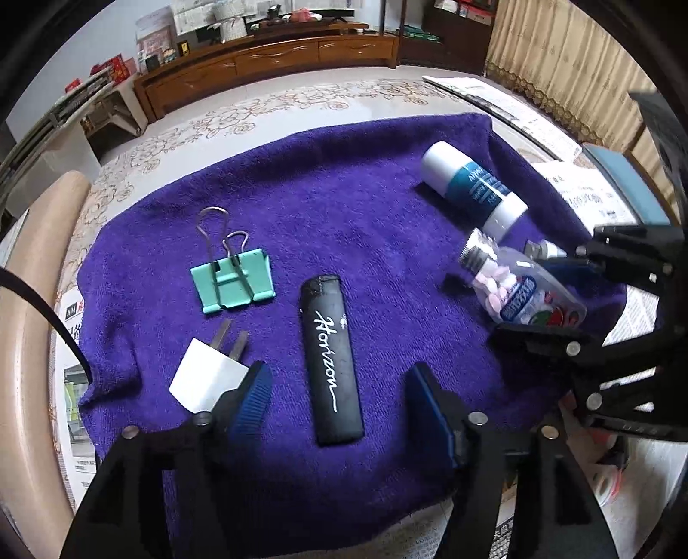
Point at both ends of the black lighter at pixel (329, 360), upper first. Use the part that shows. (317, 275) and (343, 444)
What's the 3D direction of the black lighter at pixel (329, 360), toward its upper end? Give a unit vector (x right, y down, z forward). x=-0.16, y=-0.88, z=0.45
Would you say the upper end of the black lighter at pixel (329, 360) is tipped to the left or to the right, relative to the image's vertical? Left
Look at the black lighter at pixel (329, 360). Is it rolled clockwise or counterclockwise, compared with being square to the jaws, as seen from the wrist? CCW
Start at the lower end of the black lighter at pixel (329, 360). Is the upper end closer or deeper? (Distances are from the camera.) Deeper
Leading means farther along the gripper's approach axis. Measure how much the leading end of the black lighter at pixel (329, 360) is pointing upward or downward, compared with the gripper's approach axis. 52 degrees up
